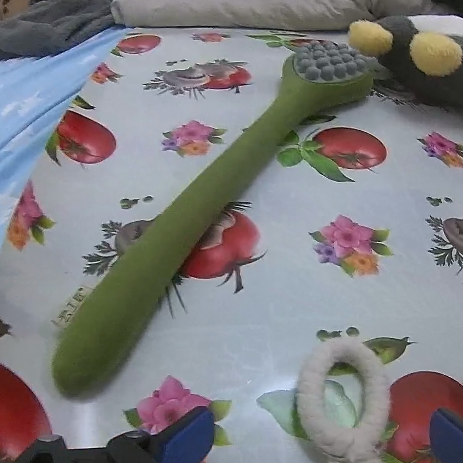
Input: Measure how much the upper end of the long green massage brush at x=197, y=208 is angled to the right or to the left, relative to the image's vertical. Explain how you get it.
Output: Ends: upper x=358, y=43; lower x=67, y=398
Result: to the right by 39 deg
